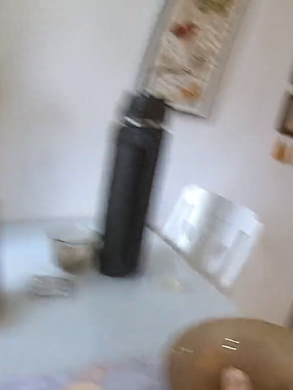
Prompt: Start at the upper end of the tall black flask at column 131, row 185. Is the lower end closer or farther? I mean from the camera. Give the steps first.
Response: Ends: lower column 119, row 277; upper column 150, row 95
Axis, upper to lower (right, down, forward): (-0.15, 0.98, 0.16)
Result: Farther.

